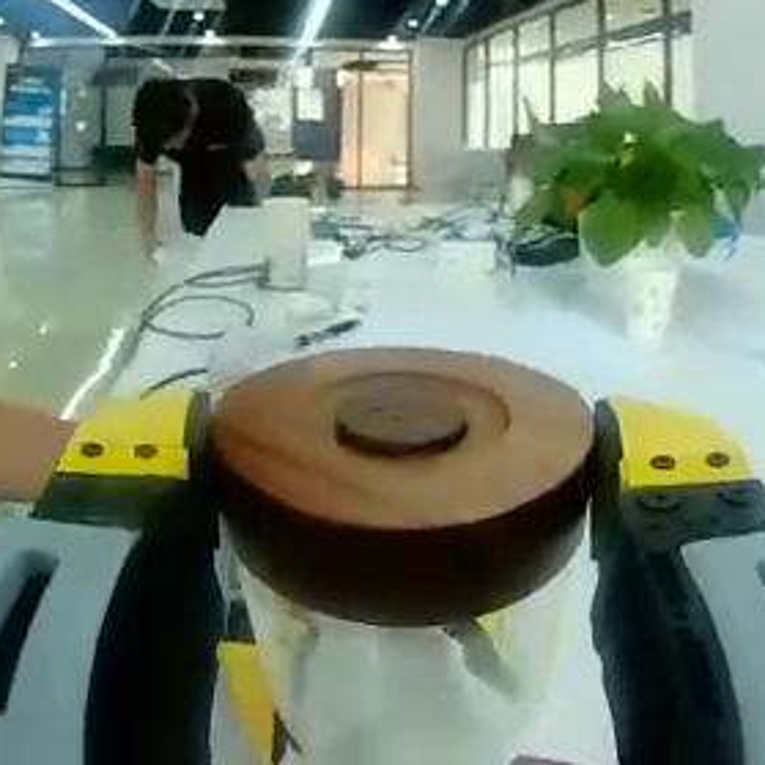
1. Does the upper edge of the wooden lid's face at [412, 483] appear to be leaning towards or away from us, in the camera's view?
away
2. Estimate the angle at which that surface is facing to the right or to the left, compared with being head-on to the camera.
2° right
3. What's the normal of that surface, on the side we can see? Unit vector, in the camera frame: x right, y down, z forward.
(0.01, -0.83, -0.55)
